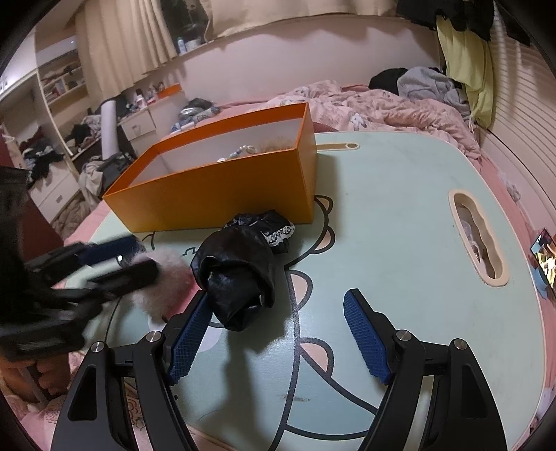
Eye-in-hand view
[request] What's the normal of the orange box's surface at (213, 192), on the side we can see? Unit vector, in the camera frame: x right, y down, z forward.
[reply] (-0.14, 0.74, -0.66)
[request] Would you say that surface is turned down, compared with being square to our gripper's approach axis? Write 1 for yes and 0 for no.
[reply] 1
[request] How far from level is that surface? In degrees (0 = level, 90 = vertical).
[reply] 89 deg
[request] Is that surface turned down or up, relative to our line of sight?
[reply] down
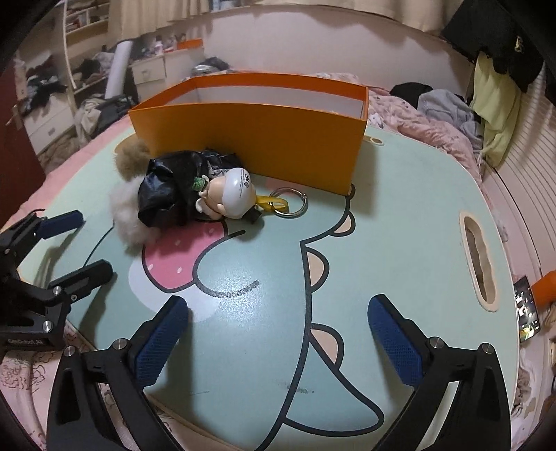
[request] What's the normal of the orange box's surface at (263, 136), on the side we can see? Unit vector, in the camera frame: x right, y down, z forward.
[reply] (-0.34, 0.76, -0.55)
